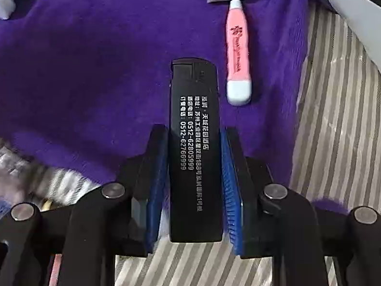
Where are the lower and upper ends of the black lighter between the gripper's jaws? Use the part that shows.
x=197, y=242 and x=192, y=58

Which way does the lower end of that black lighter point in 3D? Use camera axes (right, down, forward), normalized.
[0.02, 0.99, -0.15]

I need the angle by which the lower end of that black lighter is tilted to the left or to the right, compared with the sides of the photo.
right by 2°

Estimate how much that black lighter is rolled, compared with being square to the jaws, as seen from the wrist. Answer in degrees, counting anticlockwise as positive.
2

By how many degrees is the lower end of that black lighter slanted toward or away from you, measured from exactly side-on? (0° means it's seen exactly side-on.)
toward by 8°

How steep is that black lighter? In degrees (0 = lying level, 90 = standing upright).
6°

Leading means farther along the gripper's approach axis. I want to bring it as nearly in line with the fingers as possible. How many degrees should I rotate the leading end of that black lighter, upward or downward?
turn it down by 50°

